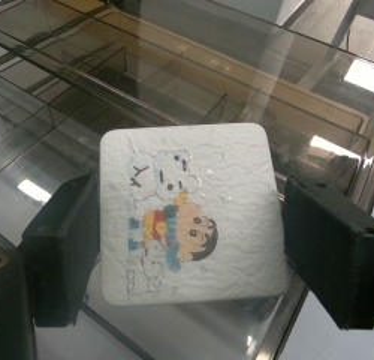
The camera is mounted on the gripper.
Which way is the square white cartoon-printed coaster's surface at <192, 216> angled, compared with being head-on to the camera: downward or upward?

Up.

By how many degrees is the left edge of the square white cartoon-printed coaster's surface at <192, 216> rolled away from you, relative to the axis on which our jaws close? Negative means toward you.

1

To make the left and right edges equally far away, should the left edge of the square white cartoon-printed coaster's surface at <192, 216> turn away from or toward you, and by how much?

Turn it 4 degrees away from me.

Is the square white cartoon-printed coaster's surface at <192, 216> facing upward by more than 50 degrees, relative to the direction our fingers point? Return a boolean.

False

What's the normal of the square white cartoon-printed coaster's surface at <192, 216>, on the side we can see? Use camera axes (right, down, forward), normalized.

x=0.06, y=-0.32, z=-0.94

